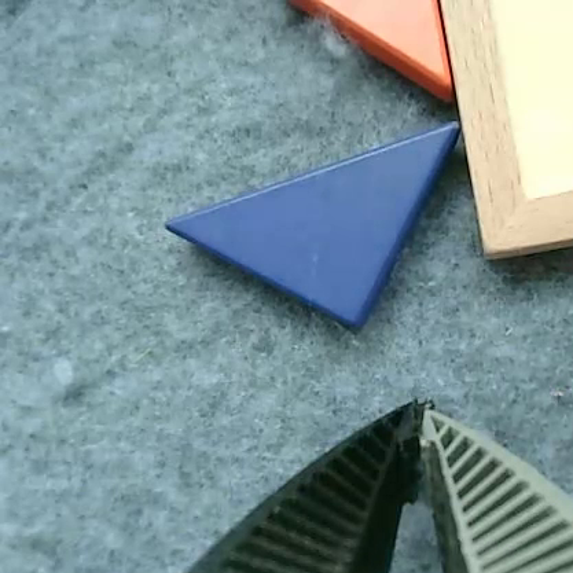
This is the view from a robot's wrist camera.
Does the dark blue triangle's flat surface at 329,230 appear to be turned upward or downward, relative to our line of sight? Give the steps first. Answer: Normal (right, down, forward): x=-0.30, y=-0.11, z=-0.95
Result: Up
